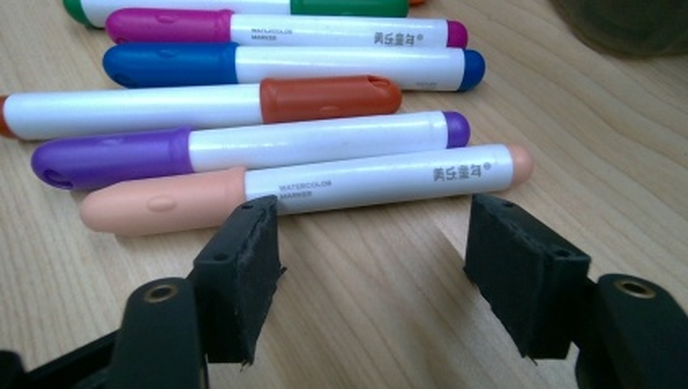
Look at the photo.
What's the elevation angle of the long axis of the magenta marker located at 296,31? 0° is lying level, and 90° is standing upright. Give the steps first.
Ends: right 466,34; left 105,28
Axis, left to right (right, down, forward): [1.00, -0.01, 0.06]
Up: [0.03, -0.42, -0.91]
Result: 1°
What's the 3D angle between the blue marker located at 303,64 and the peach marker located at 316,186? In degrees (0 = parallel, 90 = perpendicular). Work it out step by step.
Ends: right 484,68; left 101,61
Axis, left to right (right, down, forward): [1.00, 0.00, 0.06]
Other ends: right 532,162; left 80,213
Other axis, left to right: [0.99, -0.12, 0.07]
Result: 7°
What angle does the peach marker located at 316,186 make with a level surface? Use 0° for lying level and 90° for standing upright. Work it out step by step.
Ends: right 532,162; left 80,213
Axis, left to right (right, down, forward): [0.99, -0.12, 0.07]
Up: [0.03, -0.42, -0.91]
Result: 1°
